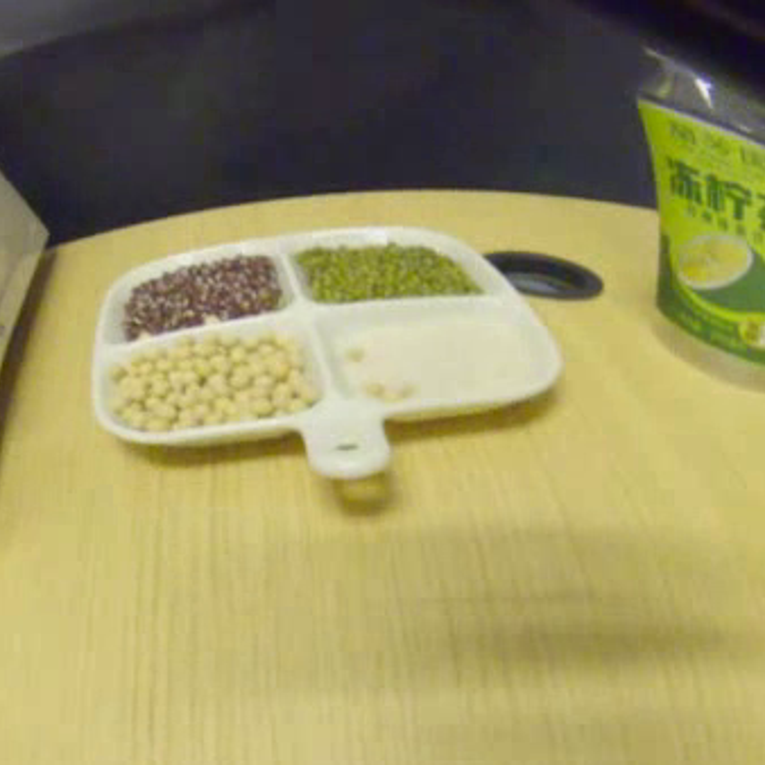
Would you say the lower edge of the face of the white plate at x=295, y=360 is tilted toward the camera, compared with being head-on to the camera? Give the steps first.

Normal (right, down, forward): (-0.04, -0.79, -0.61)
Result: Yes

